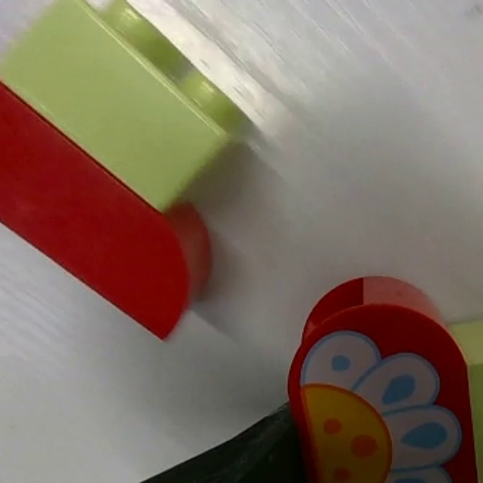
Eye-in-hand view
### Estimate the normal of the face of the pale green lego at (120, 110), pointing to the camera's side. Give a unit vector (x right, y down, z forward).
[-0.11, 0.14, -0.98]

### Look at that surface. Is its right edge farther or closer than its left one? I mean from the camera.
closer

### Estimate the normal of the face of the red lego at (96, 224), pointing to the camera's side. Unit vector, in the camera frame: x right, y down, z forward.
[-0.14, 0.13, -0.98]

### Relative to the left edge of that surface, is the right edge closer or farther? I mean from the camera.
closer

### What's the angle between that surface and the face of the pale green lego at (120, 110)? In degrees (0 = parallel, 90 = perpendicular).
2°

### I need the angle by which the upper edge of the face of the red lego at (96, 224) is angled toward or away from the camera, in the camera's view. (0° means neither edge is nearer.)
7° toward

